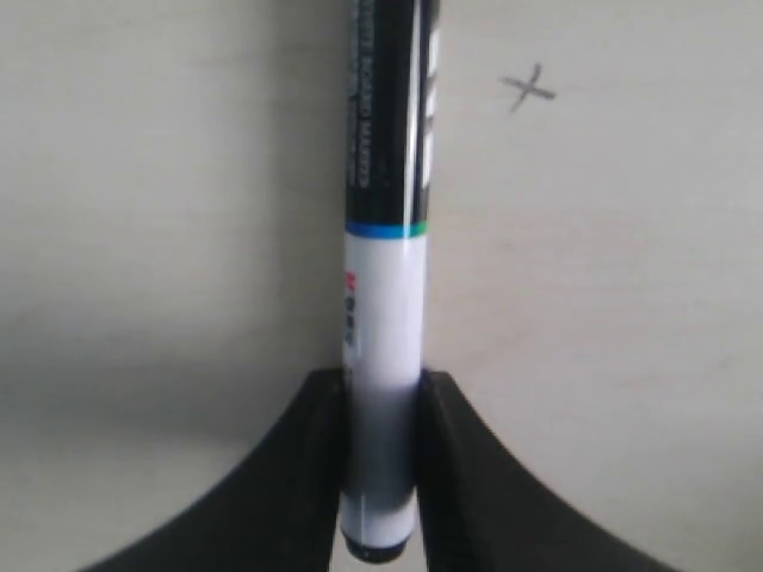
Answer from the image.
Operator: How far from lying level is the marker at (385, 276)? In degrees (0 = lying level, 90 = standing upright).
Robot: 3 degrees
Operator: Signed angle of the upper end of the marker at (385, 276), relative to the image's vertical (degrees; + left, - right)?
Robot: -1
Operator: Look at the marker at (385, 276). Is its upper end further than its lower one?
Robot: No
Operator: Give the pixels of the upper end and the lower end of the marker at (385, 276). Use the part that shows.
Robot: (390, 0) and (381, 562)
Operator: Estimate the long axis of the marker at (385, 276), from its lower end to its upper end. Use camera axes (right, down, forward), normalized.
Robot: x=0.01, y=-0.96, z=-0.29
